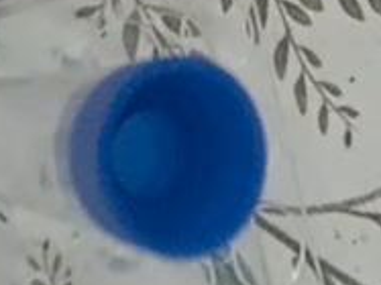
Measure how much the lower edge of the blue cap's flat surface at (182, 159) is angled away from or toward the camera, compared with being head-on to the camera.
8 degrees away from the camera

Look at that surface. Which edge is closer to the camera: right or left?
the left edge

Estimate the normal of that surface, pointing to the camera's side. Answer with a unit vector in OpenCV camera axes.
x=0.24, y=0.13, z=-0.96

